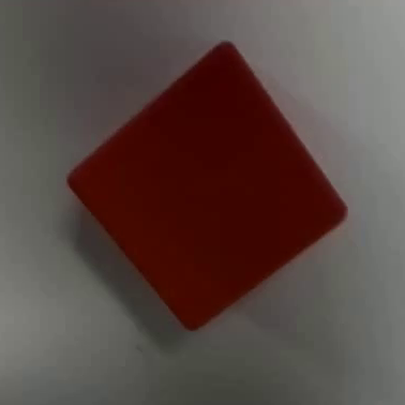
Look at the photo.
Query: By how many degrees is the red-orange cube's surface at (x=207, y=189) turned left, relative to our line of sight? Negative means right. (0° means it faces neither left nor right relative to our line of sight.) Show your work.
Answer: Normal (right, down, forward): x=-0.03, y=0.21, z=-0.98
Result: 2
